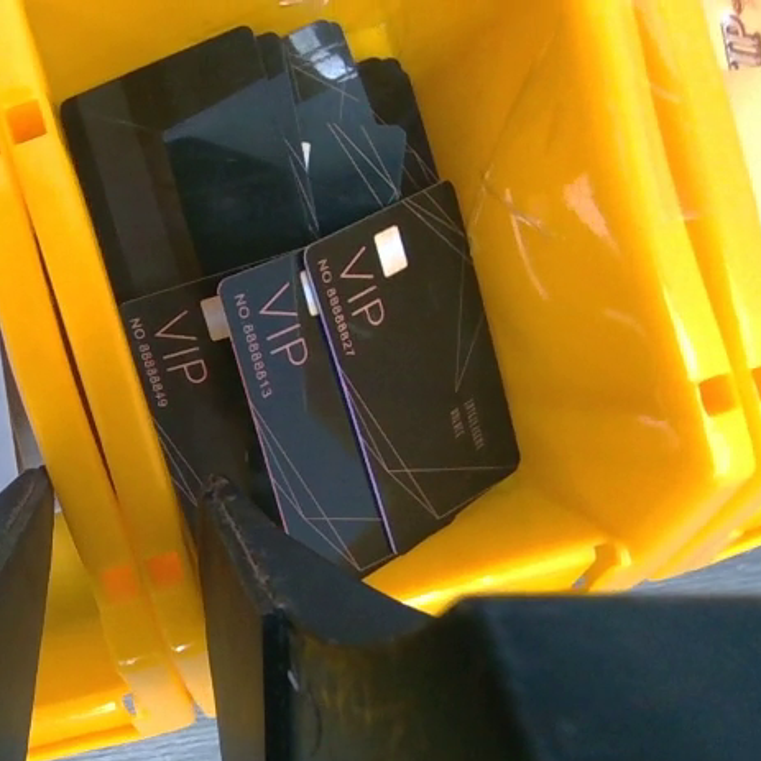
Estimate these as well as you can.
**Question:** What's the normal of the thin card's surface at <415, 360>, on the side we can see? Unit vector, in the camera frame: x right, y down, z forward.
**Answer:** [0.65, -0.06, -0.75]

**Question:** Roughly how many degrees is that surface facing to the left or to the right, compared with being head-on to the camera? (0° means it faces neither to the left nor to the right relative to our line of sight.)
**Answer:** 44° right.

